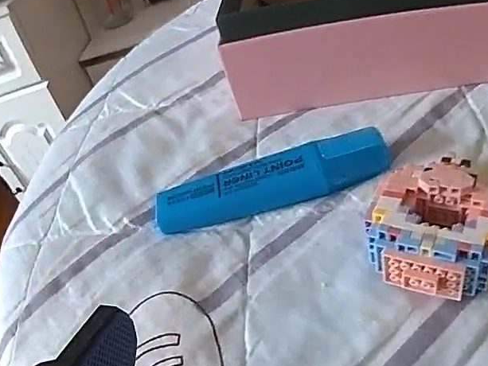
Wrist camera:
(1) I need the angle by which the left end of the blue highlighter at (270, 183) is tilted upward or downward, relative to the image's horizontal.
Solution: down by 16°
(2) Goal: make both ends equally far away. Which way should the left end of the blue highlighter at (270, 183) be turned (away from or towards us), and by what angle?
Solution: turn it towards us by 4°
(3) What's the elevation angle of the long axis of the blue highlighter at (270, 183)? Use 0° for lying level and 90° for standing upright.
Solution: 2°
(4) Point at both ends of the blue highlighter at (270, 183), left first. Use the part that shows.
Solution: (153, 218) and (388, 149)
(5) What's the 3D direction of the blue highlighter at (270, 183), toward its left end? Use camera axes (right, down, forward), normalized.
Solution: [-0.95, 0.28, 0.12]
